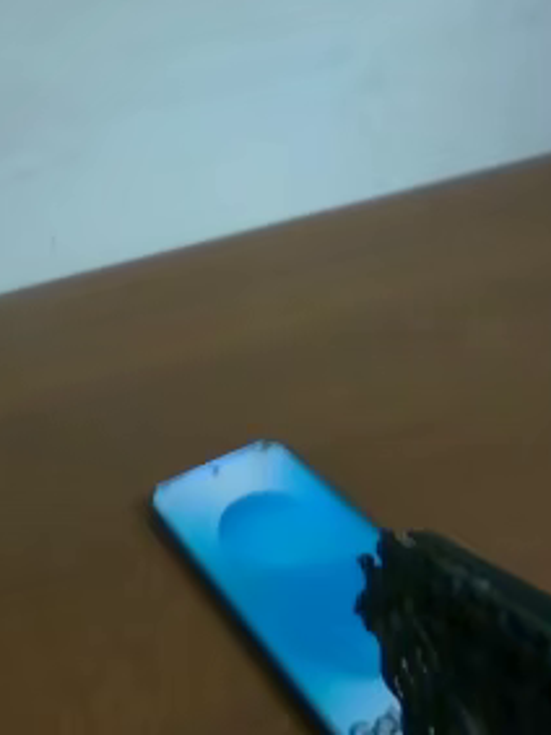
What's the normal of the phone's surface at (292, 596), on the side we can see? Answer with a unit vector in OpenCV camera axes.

(-0.04, -0.82, -0.57)

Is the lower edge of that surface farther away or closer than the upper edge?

closer

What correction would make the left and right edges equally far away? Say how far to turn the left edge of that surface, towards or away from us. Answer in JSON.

{"turn": "none", "degrees": 0}

